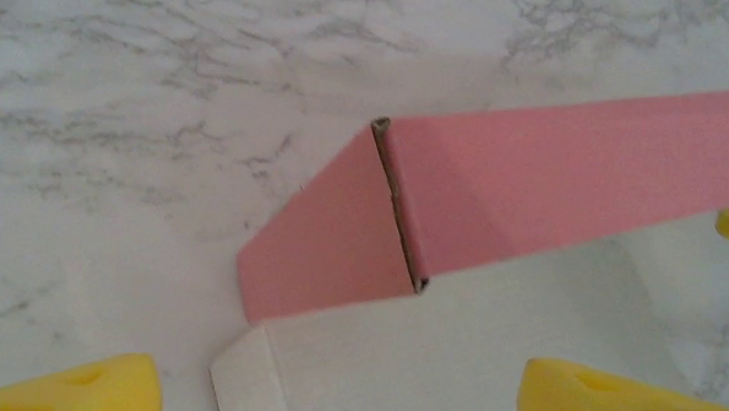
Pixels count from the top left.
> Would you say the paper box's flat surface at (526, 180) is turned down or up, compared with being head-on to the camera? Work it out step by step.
Normal (right, down, forward): [0.39, -0.36, -0.85]
Result: up
